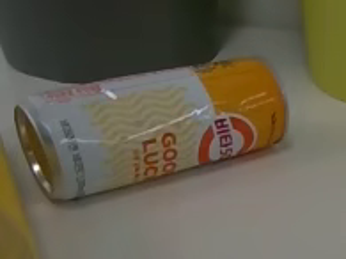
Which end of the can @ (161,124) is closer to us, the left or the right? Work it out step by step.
Ends: right (284,97); left (25,155)
Axis, left to right (right, down, forward): [0.91, -0.25, 0.33]
Result: left
